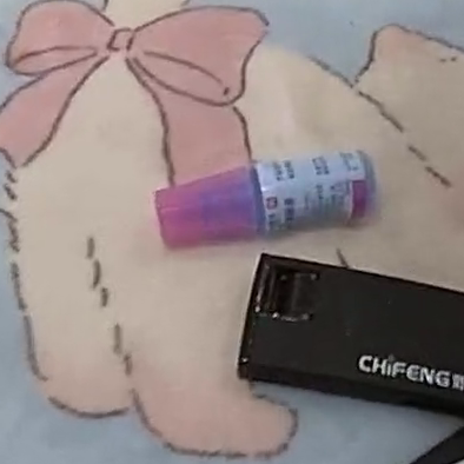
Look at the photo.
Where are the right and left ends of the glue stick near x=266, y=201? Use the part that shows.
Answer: x=376, y=185 and x=157, y=224
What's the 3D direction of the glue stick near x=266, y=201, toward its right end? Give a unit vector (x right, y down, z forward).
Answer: [0.98, -0.19, 0.02]
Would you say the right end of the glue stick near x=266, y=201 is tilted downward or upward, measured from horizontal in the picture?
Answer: Upward.
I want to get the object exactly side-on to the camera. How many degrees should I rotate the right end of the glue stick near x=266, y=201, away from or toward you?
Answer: Turn it toward me by 4°.
